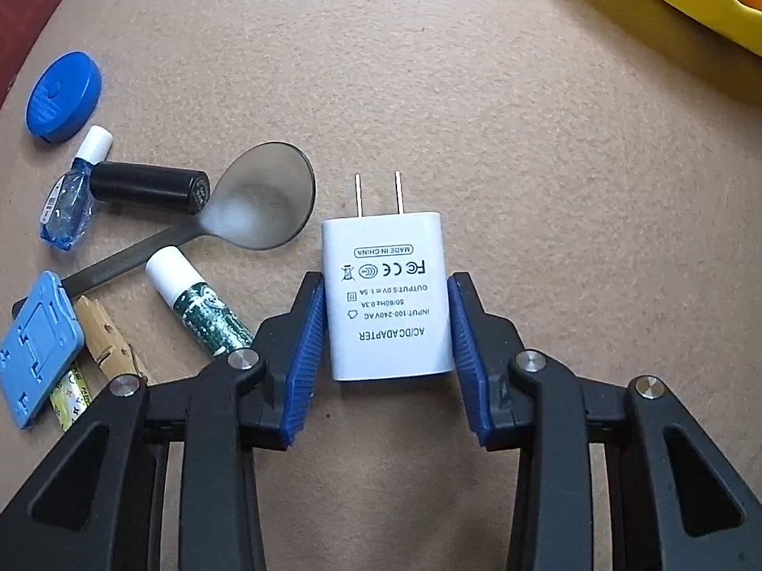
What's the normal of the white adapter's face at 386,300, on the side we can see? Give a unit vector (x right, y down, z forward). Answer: [-0.02, -0.04, -1.00]
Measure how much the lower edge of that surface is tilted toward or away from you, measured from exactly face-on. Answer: 0°
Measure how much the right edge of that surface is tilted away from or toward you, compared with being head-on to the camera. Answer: 0°
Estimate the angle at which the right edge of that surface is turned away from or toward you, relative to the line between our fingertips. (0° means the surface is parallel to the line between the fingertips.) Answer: 1° toward
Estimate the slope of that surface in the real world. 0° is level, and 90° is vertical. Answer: 3°
